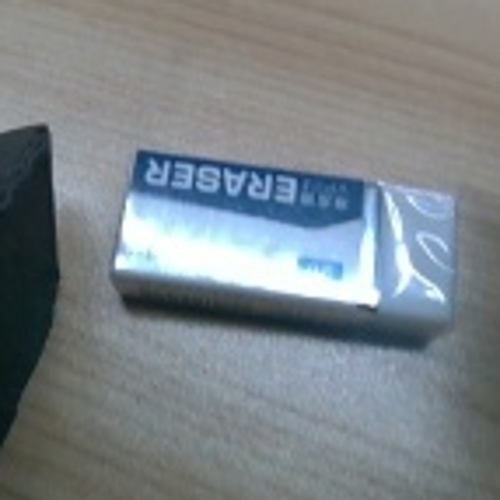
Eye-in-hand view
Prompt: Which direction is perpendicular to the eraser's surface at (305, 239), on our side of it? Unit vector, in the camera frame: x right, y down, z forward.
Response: x=0.05, y=-0.14, z=-0.99

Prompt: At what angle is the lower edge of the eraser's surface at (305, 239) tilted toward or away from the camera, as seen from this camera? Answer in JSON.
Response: {"direction": "toward", "degrees": 9}

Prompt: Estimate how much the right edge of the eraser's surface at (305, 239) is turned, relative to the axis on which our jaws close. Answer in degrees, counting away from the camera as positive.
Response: 1

